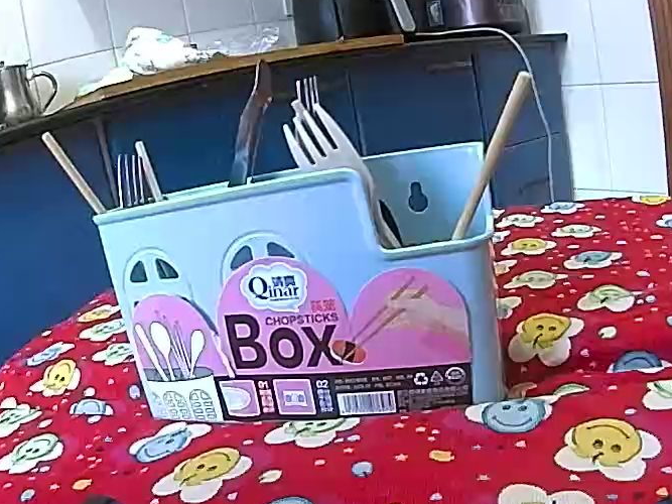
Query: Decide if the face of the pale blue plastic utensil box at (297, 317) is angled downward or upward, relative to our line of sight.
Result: Downward
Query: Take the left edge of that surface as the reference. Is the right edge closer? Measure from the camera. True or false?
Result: True
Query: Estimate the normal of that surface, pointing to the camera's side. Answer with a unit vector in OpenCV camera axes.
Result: (-0.26, 0.23, -0.94)
